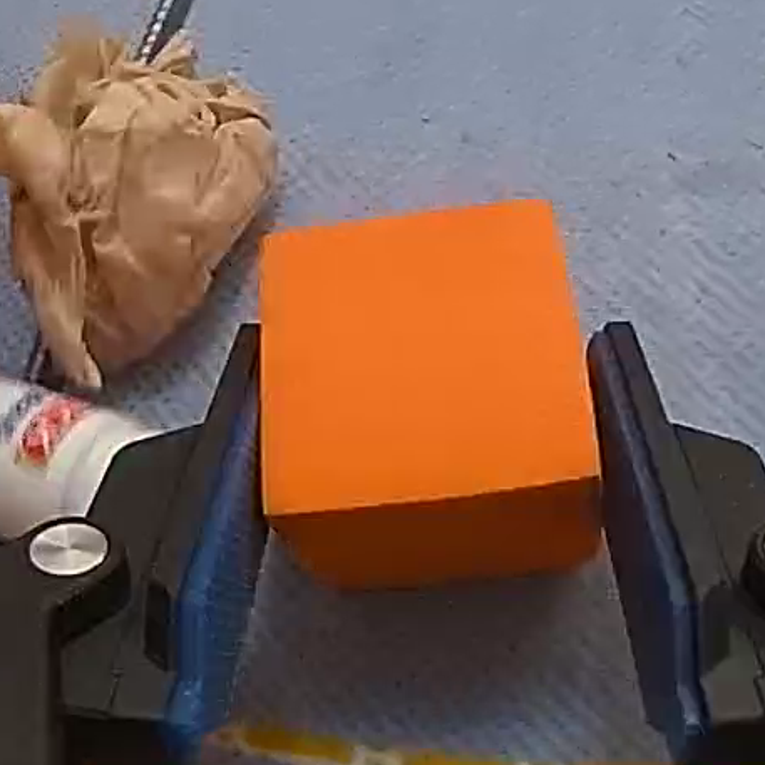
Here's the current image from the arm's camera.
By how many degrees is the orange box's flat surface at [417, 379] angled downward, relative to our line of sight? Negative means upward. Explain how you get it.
Normal (right, down, forward): x=-0.23, y=-0.42, z=-0.88
Result: -26

